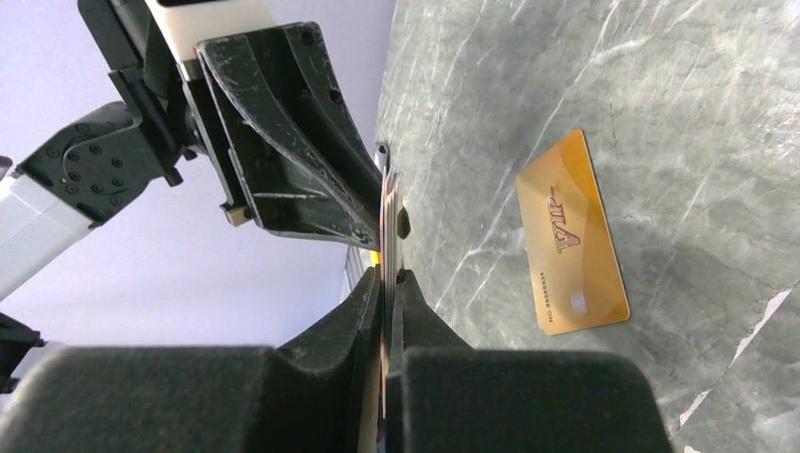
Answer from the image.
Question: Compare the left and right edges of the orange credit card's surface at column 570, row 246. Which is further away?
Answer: left

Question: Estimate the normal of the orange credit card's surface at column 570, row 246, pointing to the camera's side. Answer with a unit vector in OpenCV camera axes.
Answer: x=-0.96, y=-0.04, z=-0.29

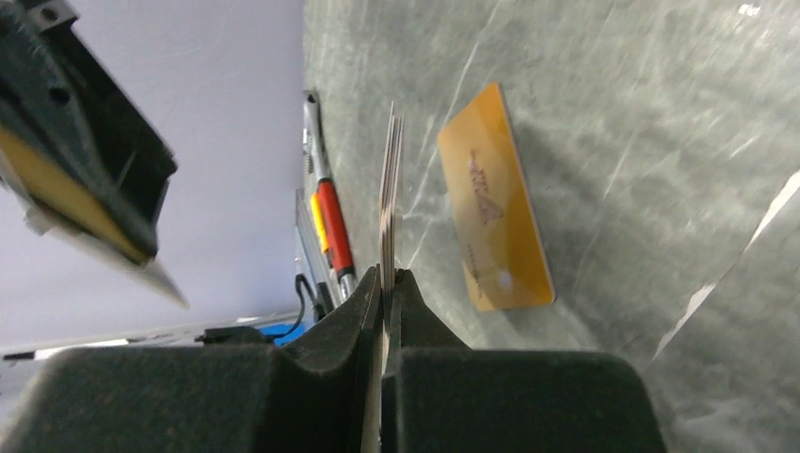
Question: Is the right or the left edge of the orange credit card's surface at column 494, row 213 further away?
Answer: left

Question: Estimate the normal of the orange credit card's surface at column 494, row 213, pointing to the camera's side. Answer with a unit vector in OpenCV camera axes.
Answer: x=-0.93, y=0.11, z=-0.36

